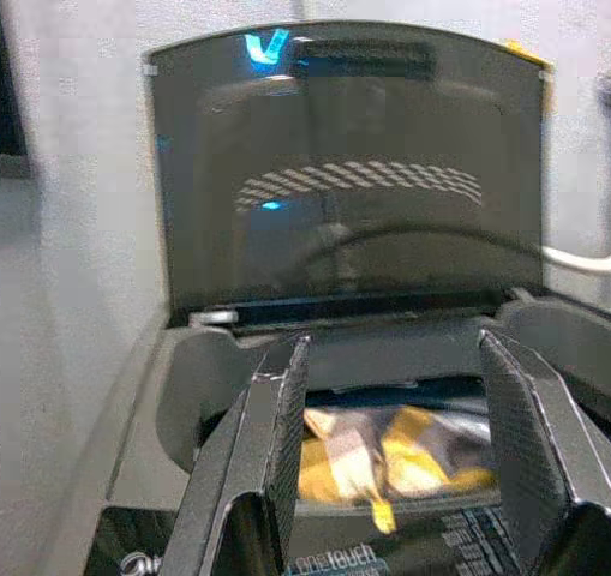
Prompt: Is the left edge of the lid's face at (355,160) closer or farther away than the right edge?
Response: closer

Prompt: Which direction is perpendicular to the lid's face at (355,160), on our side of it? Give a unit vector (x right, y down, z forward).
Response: x=0.18, y=0.26, z=-0.95

